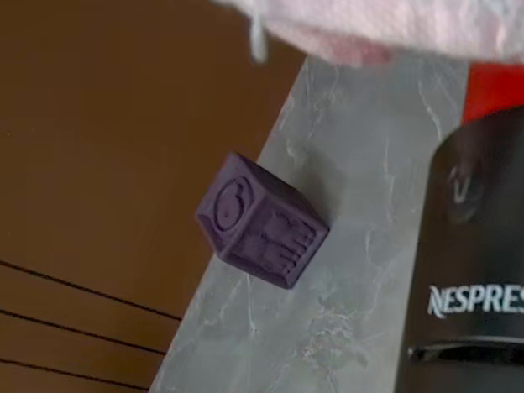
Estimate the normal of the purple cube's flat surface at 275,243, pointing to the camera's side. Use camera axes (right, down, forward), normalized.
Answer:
x=0.31, y=0.44, z=-0.84
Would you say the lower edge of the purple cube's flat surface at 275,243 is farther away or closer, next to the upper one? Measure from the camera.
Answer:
Farther away.
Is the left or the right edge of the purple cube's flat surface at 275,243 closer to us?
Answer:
Left.
